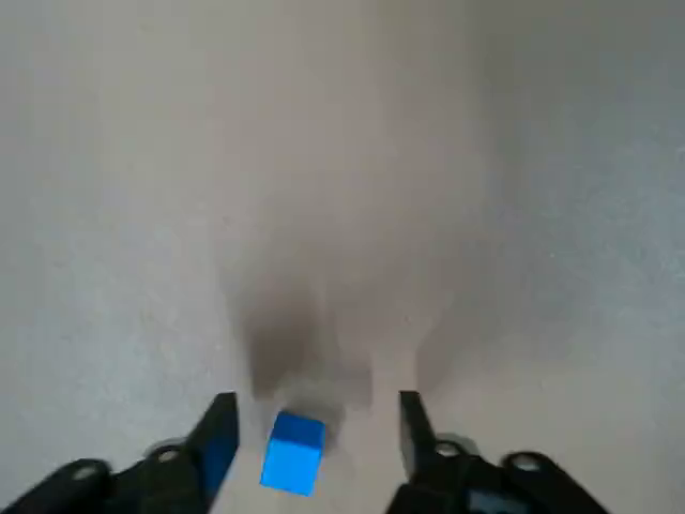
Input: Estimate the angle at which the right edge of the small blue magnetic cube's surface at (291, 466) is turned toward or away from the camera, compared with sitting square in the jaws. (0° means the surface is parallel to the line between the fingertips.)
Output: Away from the camera by 2 degrees
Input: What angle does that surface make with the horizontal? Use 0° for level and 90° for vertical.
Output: 4 degrees
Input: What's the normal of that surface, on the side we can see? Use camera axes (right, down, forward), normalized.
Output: x=0.02, y=0.06, z=-1.00
